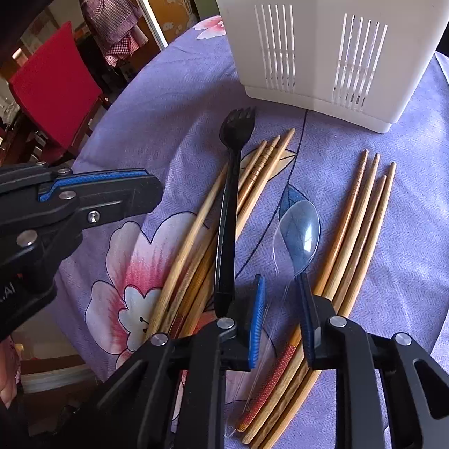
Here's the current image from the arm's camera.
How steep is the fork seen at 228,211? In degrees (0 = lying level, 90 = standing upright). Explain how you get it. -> Ends: lower 225,317; upper 239,106
Axis, upper to lower (right, down, forward): [-0.06, 0.96, -0.27]
Up: [-0.30, -0.27, -0.92]
Result: 0°
